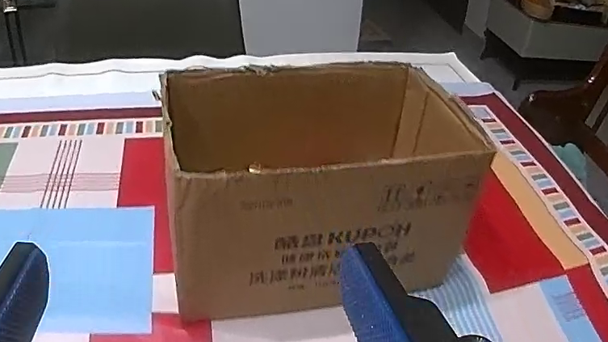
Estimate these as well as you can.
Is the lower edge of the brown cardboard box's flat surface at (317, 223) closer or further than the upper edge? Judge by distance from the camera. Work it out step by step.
Normal (right, down, forward): [0.25, 0.61, -0.75]
Result: Further.
